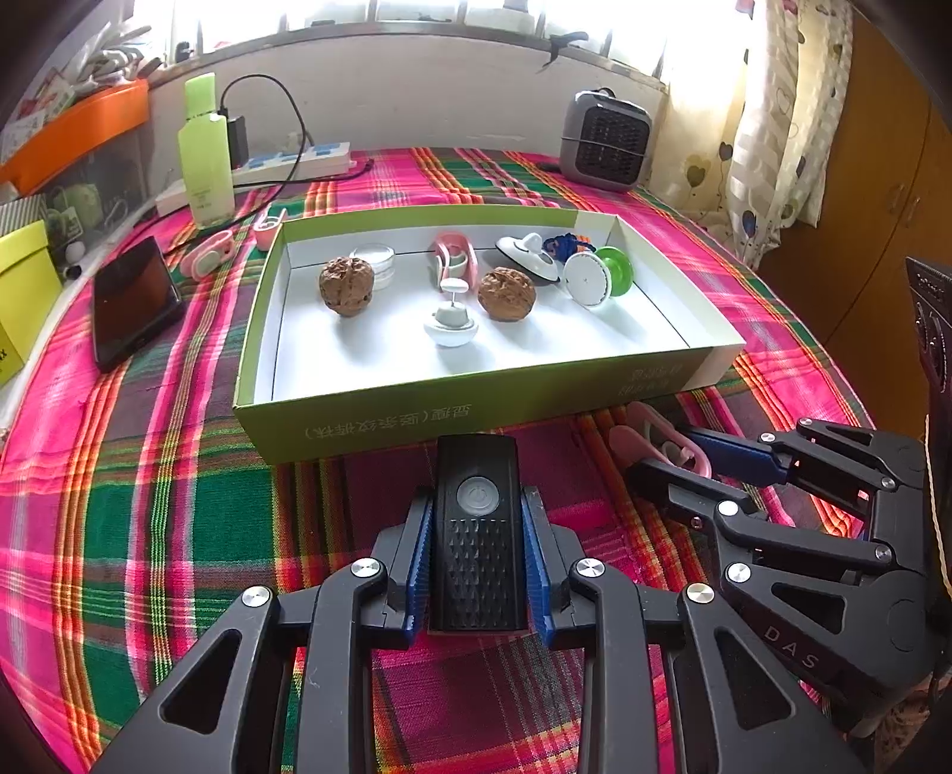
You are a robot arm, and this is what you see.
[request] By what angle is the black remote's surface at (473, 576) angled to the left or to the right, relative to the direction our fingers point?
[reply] Right by 2 degrees.
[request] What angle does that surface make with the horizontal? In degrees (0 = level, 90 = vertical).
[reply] 12 degrees.
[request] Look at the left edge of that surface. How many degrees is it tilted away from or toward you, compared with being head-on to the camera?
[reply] Toward by 2 degrees.
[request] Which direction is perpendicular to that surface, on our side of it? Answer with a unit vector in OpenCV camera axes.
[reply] [0.04, -0.49, -0.87]
